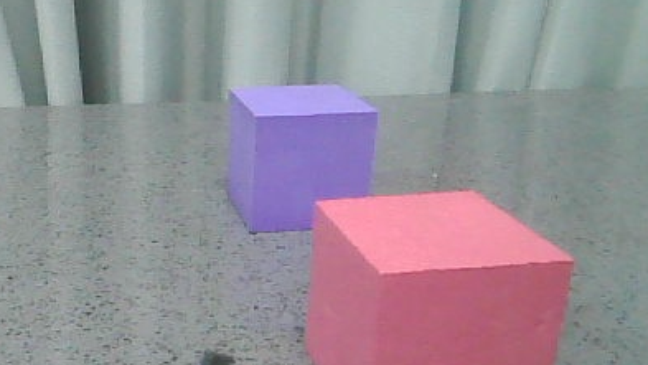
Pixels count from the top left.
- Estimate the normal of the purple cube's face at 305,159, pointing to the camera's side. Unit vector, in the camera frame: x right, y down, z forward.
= [0.31, 0.35, -0.89]
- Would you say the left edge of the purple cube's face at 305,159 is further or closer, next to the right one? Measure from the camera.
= Closer.
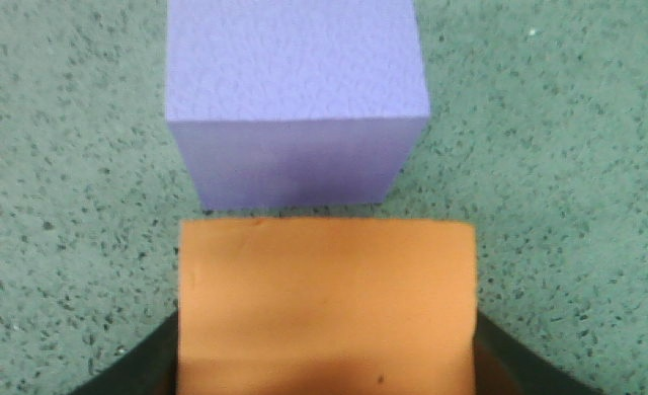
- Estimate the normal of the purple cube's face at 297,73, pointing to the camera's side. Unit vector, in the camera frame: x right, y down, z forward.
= [0.07, -0.37, -0.92]
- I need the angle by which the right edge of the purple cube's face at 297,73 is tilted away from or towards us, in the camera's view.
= 1° away.
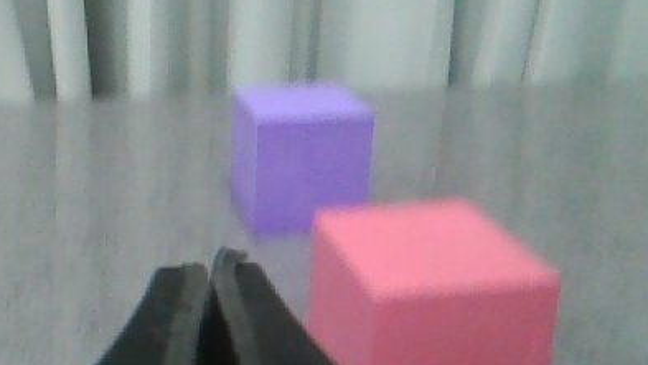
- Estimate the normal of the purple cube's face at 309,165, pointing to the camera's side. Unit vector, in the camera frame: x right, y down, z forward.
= [0.32, 0.34, -0.89]
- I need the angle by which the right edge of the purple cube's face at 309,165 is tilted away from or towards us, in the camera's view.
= 18° away.
